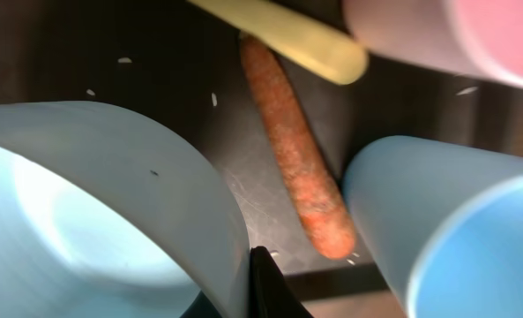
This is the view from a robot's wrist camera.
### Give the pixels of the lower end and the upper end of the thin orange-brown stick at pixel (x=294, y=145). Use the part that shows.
(x=341, y=257) and (x=247, y=35)

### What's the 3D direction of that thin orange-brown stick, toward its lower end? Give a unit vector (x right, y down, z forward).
[0.40, 0.89, 0.22]

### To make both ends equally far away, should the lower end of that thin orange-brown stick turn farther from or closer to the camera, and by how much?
Turn it closer to the camera by 15 degrees.

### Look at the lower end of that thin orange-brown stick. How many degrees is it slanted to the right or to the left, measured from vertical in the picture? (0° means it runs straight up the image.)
Right by 23 degrees.

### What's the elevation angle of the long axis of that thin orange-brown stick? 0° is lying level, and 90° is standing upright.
7 degrees.

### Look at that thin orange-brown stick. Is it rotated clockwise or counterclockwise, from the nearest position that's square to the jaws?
CCW.

